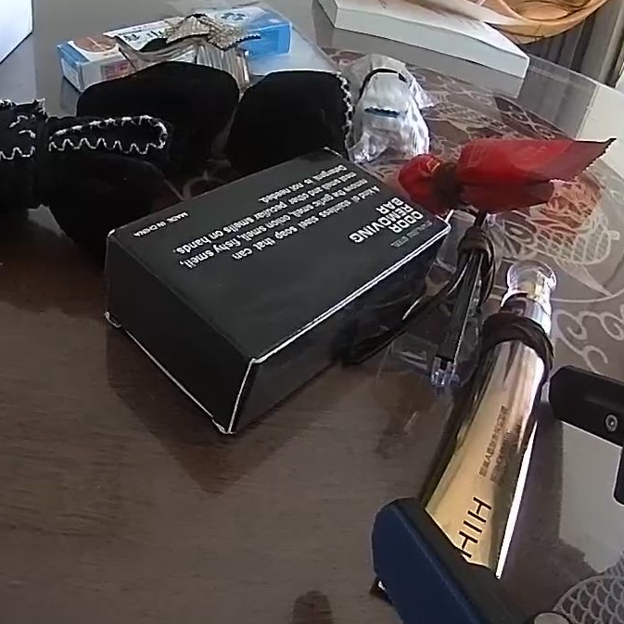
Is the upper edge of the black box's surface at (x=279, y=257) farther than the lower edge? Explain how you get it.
Normal (right, down, forward): x=0.26, y=-0.70, z=-0.67
Result: Yes.
